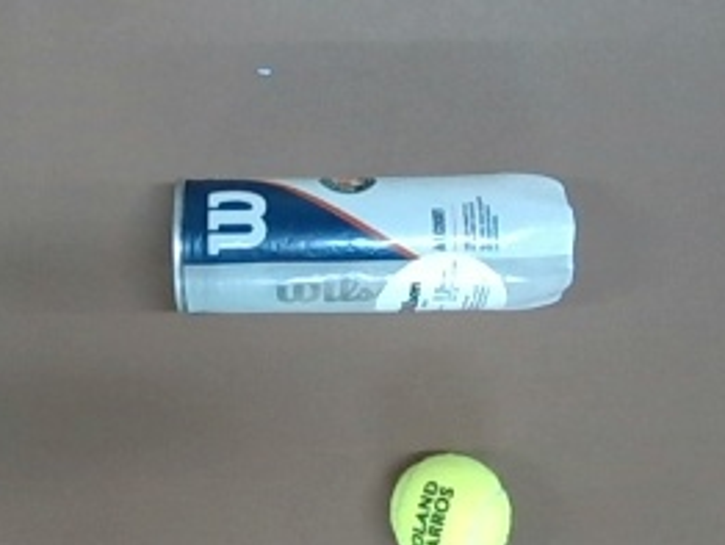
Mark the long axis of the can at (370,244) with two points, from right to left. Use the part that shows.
(574,240) and (173,249)

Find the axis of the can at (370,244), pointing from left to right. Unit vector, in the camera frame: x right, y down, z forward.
(0.99, -0.02, 0.12)

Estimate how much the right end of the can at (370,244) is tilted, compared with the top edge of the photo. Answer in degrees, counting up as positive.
1

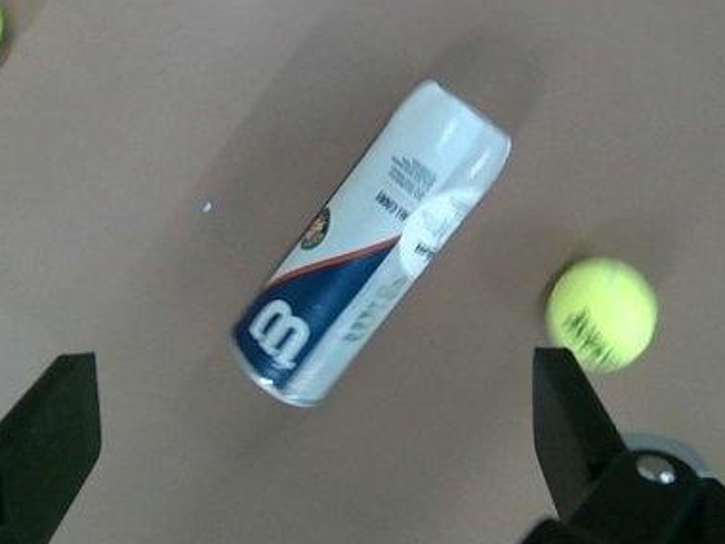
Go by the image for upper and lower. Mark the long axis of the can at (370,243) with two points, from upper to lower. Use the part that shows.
(469,106) and (264,388)

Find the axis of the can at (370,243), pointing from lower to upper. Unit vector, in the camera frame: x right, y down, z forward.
(0.58, -0.78, -0.25)

